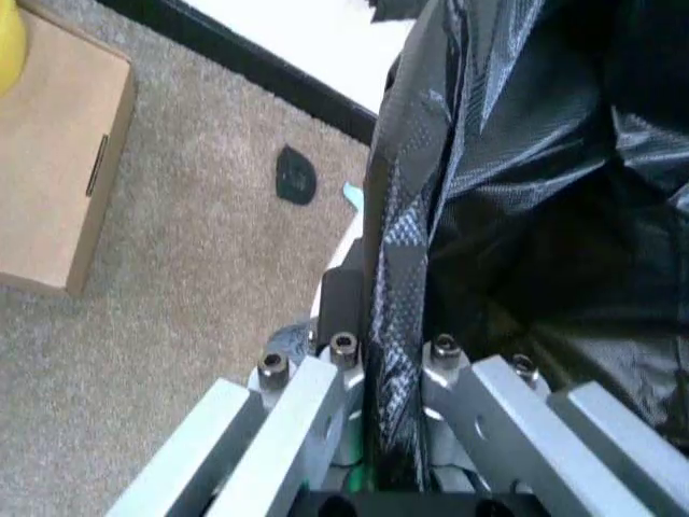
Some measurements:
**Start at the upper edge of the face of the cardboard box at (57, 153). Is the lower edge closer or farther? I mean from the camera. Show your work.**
Normal (right, down, forward): (0.50, -0.21, -0.84)
Result: Closer

